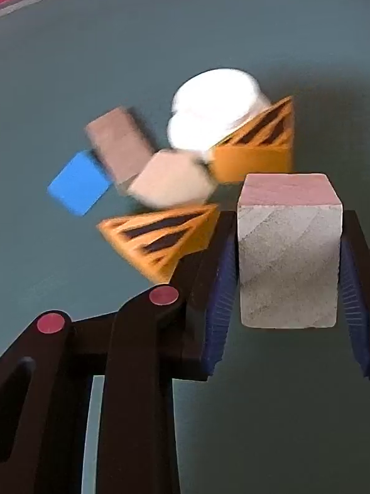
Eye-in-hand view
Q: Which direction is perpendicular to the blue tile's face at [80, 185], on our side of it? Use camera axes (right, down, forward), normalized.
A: [0.33, 0.16, -0.93]
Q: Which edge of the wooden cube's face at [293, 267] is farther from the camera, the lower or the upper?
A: Lower.
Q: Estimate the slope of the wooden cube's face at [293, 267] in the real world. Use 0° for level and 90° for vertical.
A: 52°.
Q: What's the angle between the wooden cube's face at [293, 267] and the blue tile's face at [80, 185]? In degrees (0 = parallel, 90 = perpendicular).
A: 39°.
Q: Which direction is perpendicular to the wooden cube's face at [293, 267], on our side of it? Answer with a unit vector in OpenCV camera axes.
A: [-0.26, 0.45, -0.85]
